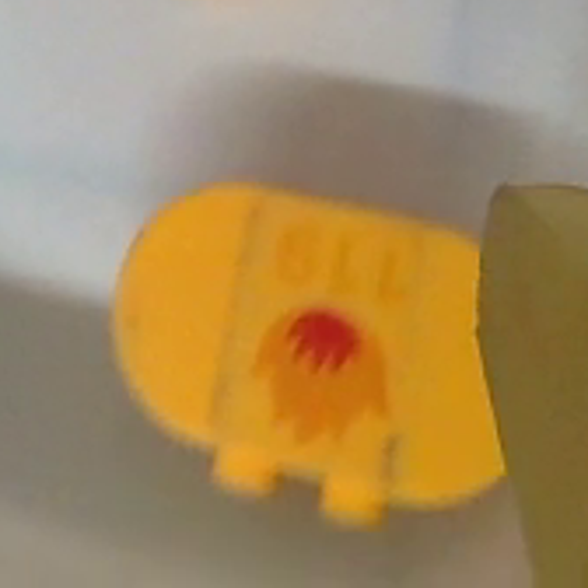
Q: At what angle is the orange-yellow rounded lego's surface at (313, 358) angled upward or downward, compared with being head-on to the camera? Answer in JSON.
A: {"direction": "up", "degrees": 1}
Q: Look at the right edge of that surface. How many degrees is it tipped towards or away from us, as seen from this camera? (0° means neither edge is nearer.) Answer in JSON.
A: {"direction": "towards", "degrees": 5}
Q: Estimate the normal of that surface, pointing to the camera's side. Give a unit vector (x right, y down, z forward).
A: [-0.09, -0.06, -0.99]
